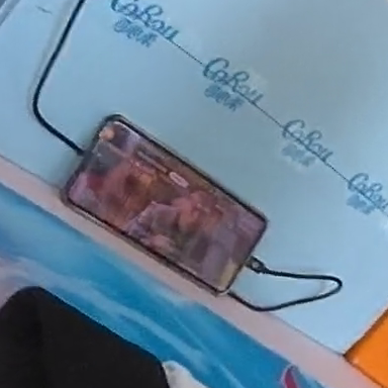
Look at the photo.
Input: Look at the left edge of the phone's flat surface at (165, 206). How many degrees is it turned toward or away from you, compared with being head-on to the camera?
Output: toward by 23°
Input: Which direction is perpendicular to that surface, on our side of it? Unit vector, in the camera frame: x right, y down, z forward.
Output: x=0.42, y=0.17, z=-0.89
